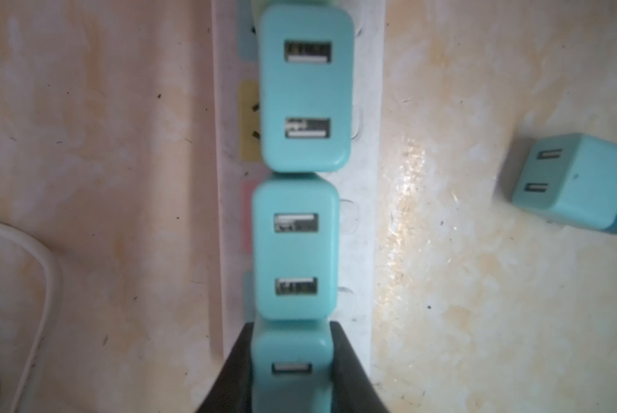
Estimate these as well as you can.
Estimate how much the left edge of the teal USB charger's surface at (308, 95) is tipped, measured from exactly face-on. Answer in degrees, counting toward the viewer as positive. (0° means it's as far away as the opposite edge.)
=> 8
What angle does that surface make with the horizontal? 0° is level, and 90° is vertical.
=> 3°
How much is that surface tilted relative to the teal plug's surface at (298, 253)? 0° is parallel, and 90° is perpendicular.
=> 2°
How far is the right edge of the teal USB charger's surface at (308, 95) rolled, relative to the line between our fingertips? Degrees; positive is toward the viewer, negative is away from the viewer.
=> -3
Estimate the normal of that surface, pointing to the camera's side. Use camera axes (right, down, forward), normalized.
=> [0.13, 0.16, -0.98]
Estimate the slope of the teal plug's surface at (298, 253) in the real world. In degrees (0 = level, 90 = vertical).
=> 3°
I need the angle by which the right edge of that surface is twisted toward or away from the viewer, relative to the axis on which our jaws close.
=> 1° away from the viewer
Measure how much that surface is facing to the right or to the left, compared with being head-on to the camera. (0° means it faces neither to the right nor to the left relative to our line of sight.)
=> 3° to the right
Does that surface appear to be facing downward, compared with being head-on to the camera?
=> yes
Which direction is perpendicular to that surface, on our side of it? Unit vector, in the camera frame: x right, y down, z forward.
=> [0.10, 0.18, -0.98]
